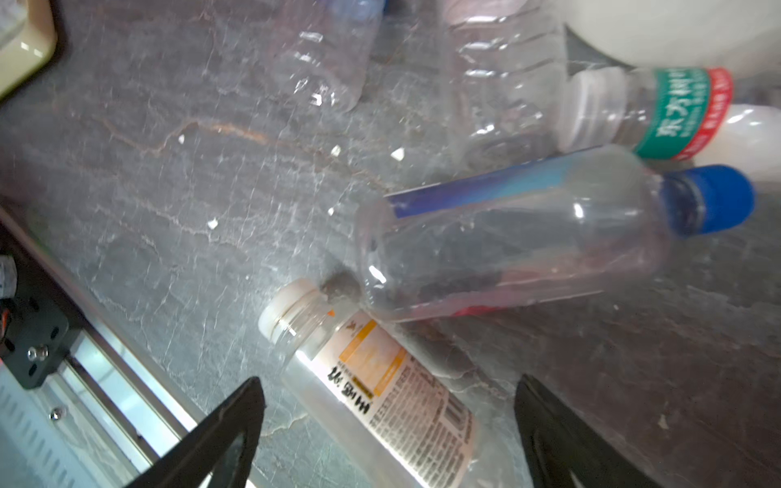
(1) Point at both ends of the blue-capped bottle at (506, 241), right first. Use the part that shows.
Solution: (750, 183) and (358, 276)
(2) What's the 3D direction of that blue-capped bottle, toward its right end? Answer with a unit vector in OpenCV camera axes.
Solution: x=0.96, y=-0.23, z=-0.18
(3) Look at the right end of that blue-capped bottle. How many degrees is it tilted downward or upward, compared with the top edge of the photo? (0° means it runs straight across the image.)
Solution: Up by 13 deg
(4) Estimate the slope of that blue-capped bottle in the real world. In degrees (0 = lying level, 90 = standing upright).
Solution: 2 deg
